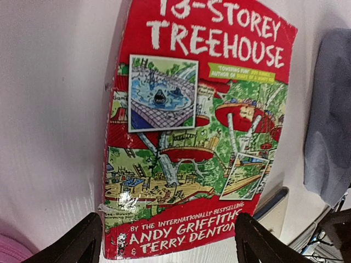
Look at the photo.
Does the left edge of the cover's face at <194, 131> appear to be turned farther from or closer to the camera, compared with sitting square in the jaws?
Closer to the camera.
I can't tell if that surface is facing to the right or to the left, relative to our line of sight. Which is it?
To the right.
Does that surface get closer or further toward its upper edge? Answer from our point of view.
Closer.
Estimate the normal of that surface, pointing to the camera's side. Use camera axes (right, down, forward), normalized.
[0.38, 0.26, -0.89]
